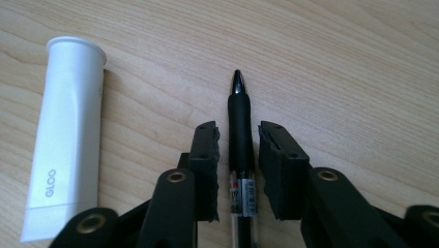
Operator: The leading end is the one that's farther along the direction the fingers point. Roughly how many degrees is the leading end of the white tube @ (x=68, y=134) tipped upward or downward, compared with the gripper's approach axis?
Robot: 53 deg upward.
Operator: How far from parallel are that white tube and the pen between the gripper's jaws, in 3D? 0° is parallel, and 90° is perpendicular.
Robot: 5 deg.
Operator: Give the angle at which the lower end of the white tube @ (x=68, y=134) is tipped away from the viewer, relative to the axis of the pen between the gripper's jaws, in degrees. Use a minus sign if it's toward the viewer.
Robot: -1
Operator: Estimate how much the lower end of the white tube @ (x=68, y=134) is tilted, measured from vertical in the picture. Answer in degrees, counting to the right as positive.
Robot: -7
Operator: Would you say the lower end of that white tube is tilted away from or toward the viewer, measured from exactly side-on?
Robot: Toward the viewer.
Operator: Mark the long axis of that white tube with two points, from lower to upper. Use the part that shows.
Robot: (x=54, y=237) and (x=80, y=38)
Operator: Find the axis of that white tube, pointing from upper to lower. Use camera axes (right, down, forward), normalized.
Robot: [0.09, 0.94, -0.32]
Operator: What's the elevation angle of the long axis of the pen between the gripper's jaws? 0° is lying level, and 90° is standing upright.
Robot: 0 deg.
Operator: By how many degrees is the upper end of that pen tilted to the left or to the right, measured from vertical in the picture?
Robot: 3 deg to the left.
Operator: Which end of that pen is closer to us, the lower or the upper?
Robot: The lower end.
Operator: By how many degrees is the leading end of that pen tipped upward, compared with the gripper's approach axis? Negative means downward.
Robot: 52
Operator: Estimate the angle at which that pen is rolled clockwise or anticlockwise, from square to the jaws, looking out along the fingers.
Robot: 1 deg anticlockwise.
